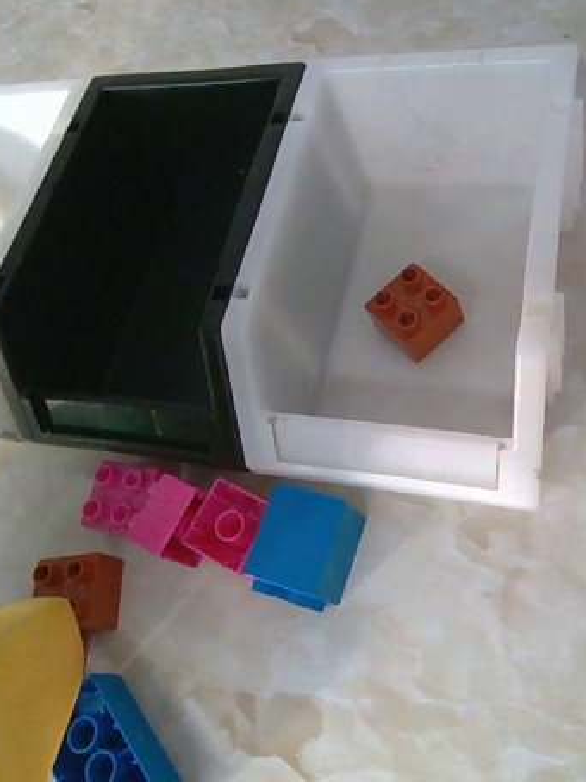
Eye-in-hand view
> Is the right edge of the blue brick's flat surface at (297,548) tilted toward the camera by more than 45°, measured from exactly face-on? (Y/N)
N
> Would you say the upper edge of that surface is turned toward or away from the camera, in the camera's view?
Away
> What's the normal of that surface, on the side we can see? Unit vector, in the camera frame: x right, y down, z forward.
(-0.36, -0.40, -0.84)
